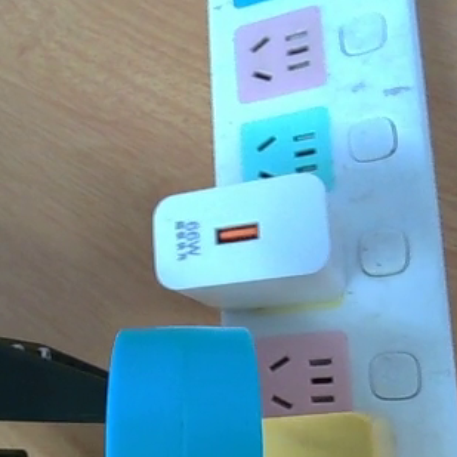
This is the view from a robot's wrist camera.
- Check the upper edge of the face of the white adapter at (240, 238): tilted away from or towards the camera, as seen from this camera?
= away
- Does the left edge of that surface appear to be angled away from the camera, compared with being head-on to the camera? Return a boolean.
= true
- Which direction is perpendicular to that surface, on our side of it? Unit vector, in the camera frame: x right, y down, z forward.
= x=-0.28, y=-0.28, z=-0.92
